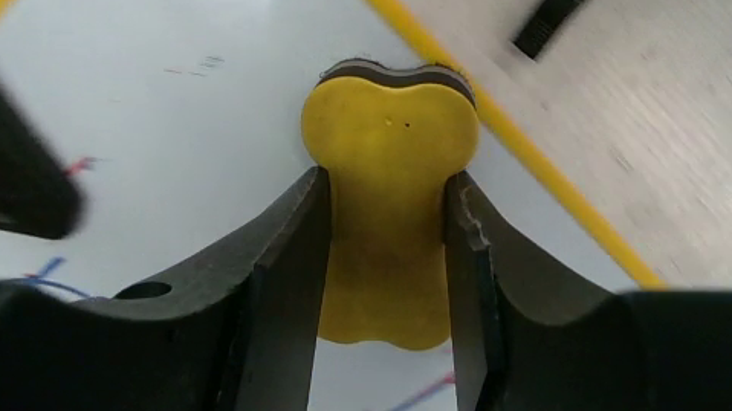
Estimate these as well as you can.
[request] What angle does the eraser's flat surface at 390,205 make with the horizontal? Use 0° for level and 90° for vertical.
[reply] 22°
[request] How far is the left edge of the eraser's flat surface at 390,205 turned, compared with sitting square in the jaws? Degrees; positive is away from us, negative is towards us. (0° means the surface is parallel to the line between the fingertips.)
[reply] 1
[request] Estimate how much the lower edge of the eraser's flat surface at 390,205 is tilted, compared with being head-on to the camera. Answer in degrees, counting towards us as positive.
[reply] -27
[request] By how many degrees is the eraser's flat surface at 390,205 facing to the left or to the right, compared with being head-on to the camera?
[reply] left by 4°
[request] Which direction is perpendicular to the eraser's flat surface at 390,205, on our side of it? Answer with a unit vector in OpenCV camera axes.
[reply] x=-0.10, y=0.45, z=-0.89
